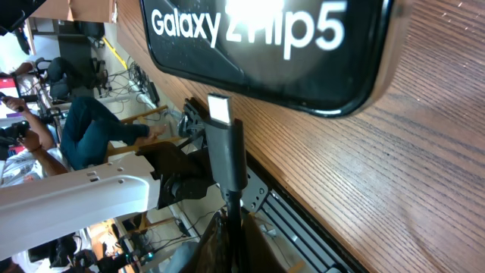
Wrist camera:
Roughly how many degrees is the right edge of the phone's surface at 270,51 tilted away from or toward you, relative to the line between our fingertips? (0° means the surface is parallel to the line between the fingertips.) Toward me by 42°.
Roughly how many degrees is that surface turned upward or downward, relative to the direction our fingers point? 0°.
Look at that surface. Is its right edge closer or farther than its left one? Closer.
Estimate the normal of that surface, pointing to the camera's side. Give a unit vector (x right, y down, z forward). x=-0.67, y=0.31, z=-0.68
